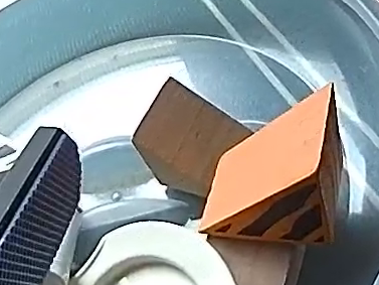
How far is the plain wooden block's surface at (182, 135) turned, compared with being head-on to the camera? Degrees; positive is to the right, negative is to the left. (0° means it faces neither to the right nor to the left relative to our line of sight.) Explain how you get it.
Normal (right, down, forward): (0.28, -0.30, -0.91)
Result: 17
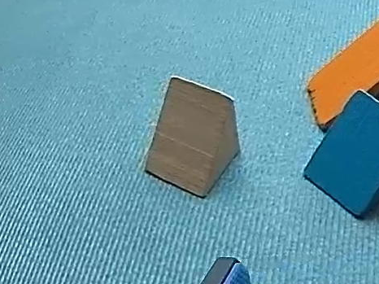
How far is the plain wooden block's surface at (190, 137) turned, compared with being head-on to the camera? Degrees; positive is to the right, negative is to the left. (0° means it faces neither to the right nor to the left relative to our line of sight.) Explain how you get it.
Normal (right, down, forward): (-0.50, 0.03, -0.86)
Result: -30
